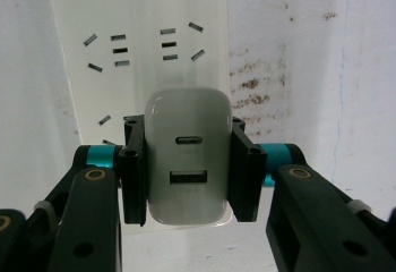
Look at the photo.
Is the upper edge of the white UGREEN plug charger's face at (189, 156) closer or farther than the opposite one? Closer
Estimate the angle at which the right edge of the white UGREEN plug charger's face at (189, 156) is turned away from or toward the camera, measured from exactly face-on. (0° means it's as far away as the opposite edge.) Away from the camera by 7°
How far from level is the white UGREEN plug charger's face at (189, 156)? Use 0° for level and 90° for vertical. 3°
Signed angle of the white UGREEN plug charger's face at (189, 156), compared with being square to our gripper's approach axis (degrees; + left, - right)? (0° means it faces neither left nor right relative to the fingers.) 1
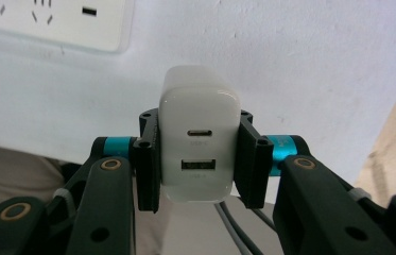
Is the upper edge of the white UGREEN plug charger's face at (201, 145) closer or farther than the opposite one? Closer
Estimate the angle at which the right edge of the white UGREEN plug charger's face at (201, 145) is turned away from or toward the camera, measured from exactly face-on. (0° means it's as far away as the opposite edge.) Away from the camera by 7°
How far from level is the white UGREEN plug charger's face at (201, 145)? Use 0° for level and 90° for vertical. 6°
